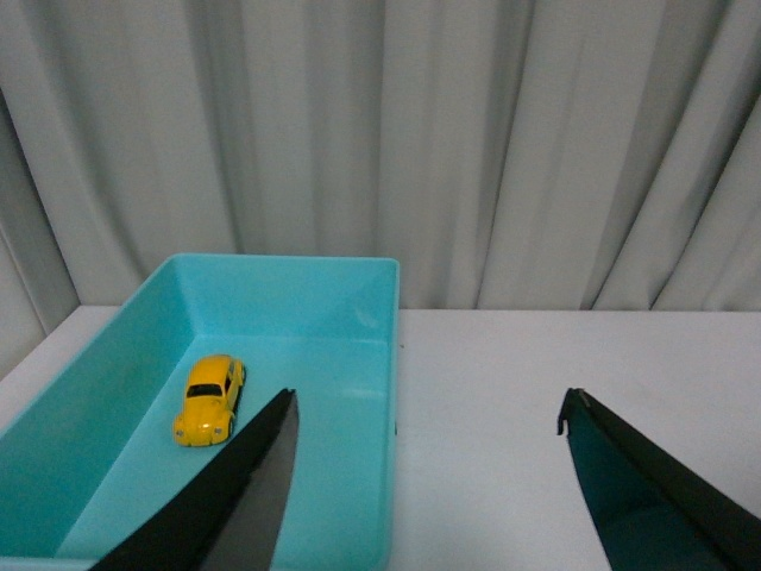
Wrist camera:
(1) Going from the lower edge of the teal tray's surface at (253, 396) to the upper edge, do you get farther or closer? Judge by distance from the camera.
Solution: Farther.
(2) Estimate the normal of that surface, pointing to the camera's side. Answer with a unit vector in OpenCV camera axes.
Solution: [0.01, -0.85, -0.52]
